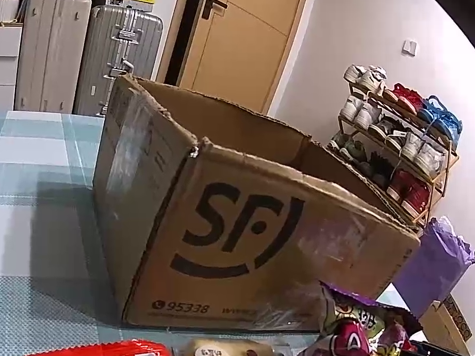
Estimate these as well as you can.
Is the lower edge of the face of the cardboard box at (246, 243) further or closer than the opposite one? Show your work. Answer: Normal (right, down, forward): x=0.37, y=0.49, z=-0.79
Result: Further
